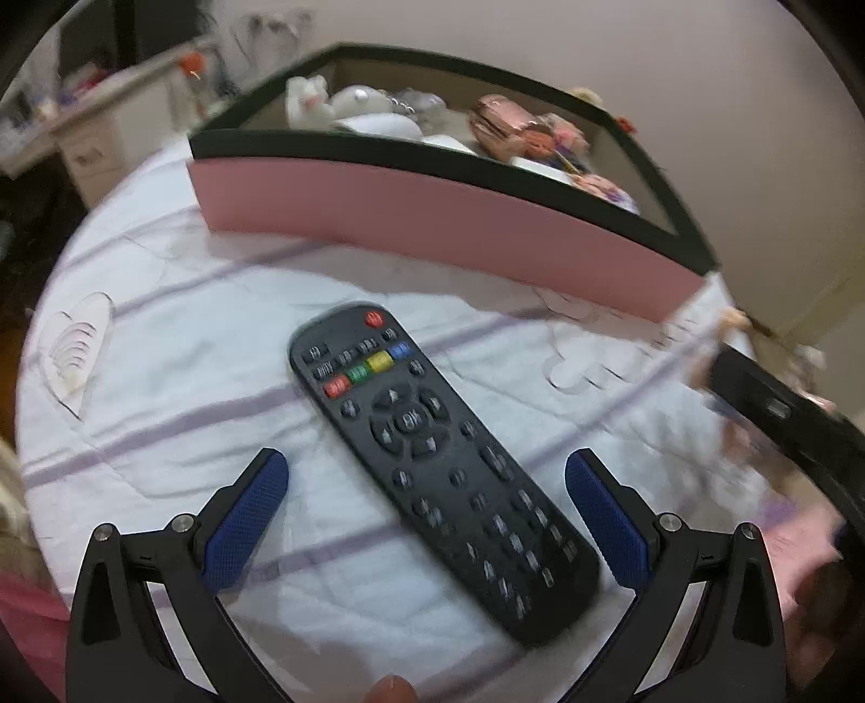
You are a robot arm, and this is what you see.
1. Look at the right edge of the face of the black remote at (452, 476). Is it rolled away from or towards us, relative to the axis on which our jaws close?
Away.
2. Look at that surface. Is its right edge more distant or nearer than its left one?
More distant.
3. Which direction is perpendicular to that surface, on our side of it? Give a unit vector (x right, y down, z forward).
(0.19, -0.52, -0.83)
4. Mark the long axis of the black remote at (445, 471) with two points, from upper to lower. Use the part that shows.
(325, 310) and (574, 620)
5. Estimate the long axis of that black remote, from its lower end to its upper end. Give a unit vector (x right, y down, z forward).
(-0.61, -0.73, 0.31)
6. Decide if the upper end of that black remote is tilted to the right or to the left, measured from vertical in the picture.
Left.
